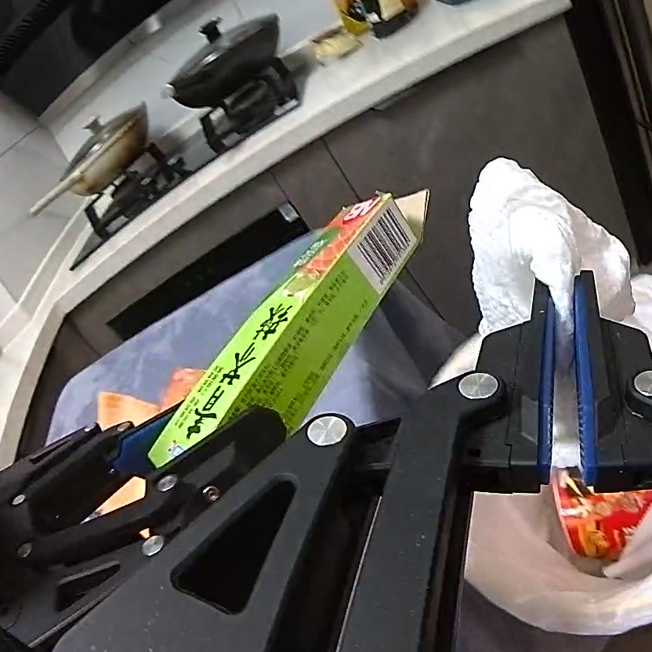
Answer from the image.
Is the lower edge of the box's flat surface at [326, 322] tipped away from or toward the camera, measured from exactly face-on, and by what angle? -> 0°
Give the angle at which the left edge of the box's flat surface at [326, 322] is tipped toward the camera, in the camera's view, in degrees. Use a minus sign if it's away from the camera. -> 31
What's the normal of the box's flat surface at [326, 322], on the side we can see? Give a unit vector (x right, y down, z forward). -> (0.52, 0.01, -0.86)
